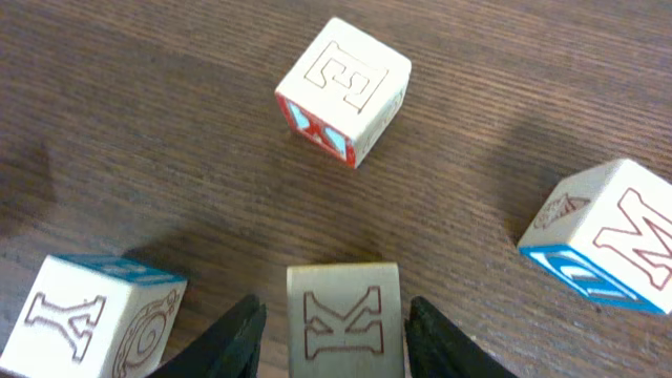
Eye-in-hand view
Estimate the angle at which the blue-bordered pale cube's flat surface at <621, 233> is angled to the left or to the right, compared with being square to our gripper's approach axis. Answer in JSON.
{"direction": "left", "degrees": 5}
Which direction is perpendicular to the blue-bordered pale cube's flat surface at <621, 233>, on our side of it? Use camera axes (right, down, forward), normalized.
(-0.07, -0.19, -0.98)
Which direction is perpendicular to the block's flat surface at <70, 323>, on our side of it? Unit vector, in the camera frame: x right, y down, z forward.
(-0.03, -0.19, -0.98)
